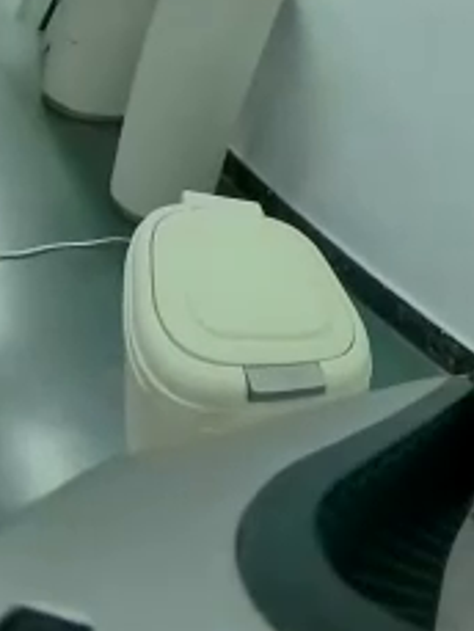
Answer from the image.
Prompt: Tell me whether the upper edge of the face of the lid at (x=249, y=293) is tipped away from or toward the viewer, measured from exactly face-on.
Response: Away.

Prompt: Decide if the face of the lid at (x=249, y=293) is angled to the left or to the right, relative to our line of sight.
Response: Right.

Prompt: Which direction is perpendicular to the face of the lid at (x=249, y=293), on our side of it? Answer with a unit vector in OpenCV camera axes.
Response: x=0.20, y=-0.75, z=-0.63

